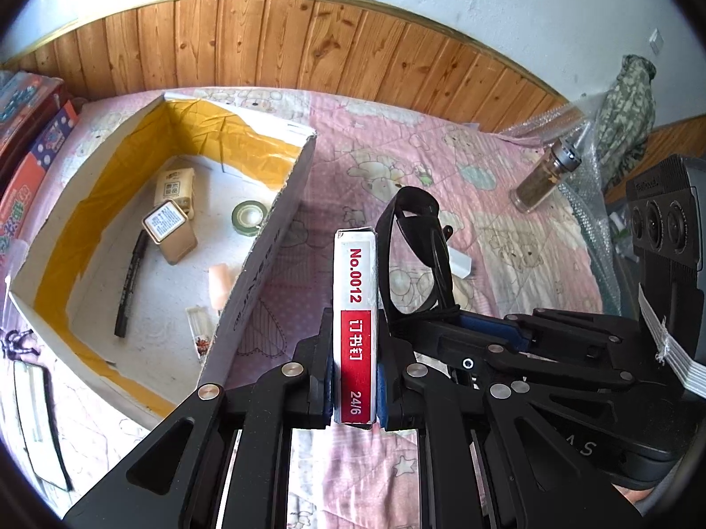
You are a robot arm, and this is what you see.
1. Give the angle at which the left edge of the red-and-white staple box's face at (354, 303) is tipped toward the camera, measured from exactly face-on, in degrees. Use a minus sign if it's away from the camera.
-2
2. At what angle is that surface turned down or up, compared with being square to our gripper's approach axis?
up by 28°
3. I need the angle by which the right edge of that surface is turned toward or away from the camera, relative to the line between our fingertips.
toward by 4°
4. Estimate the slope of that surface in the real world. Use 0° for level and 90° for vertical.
25°
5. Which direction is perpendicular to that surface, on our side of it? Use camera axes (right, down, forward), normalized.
x=-0.04, y=-0.15, z=-0.99
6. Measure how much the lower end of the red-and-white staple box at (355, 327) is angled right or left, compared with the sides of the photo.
0°
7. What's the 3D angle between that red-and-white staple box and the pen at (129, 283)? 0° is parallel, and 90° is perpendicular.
19°
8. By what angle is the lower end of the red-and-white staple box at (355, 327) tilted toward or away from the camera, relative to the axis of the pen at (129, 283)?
away by 19°
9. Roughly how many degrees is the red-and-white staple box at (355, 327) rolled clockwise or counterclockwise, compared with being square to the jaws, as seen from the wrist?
0°
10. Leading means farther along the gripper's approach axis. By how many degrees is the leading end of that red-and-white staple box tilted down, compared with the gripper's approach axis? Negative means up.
-64
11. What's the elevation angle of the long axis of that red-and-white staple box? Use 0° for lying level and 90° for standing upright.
19°
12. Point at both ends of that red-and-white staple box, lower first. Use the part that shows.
(355, 426) and (355, 227)
